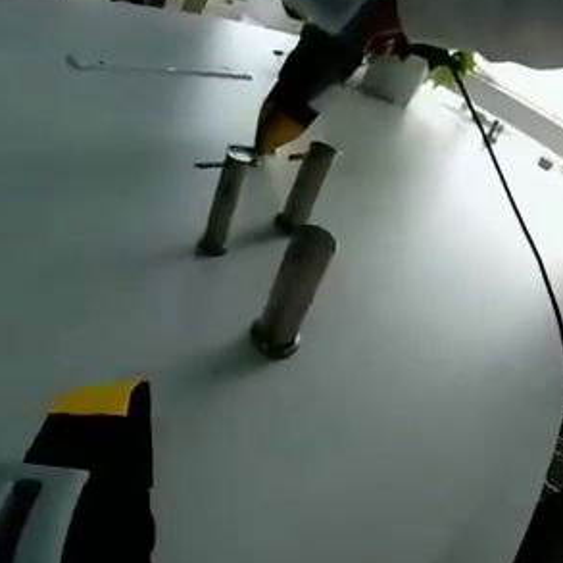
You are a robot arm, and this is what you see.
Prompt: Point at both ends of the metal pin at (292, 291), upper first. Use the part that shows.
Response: (319, 227) and (265, 355)

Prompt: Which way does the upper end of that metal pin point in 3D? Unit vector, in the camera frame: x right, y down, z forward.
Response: (0.30, -0.75, -0.59)

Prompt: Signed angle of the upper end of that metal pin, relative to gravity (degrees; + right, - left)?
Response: -1

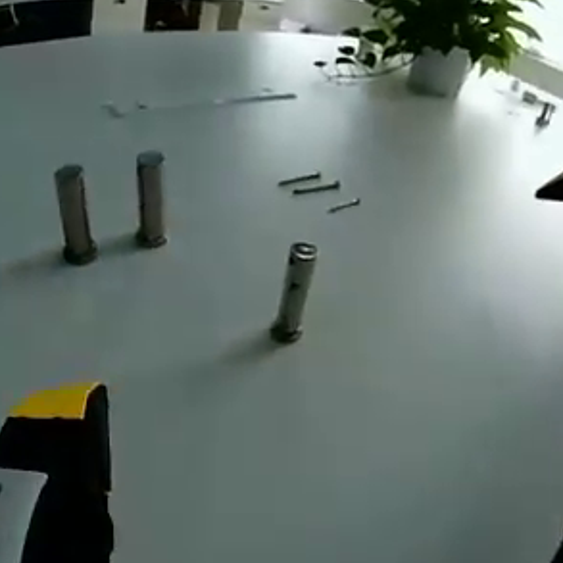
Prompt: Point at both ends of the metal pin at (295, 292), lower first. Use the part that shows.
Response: (284, 342) and (305, 242)

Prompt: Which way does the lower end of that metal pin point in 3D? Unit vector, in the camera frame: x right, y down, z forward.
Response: (-0.14, 0.73, 0.67)

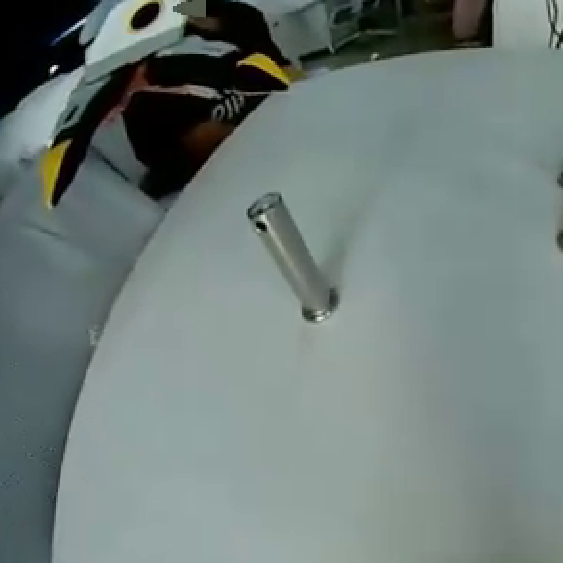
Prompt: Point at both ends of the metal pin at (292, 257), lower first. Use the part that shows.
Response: (328, 316) and (259, 198)

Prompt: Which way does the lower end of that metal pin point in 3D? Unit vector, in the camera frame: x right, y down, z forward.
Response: (0.44, 0.63, 0.64)

